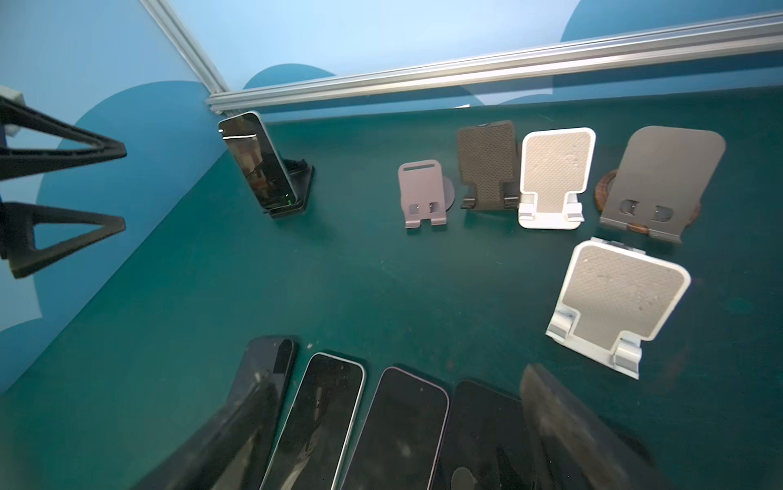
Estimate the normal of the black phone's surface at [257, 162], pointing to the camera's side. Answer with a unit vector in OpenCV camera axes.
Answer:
(0.05, 0.58, -0.81)
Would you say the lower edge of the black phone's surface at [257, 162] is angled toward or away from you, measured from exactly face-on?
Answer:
away
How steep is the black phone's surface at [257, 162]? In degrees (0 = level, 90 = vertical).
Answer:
73 degrees
